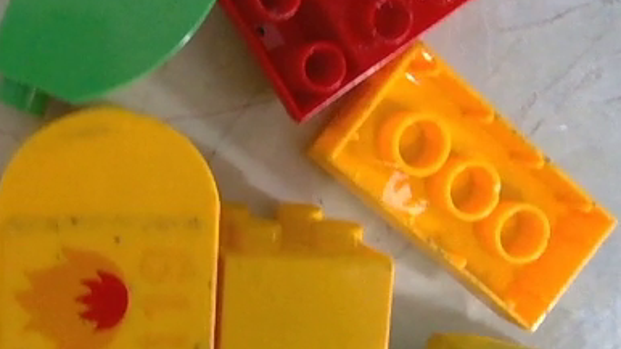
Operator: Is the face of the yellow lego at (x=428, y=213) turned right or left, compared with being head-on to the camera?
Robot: right
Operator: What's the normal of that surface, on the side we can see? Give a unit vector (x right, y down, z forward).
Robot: [0.44, 0.13, -0.89]
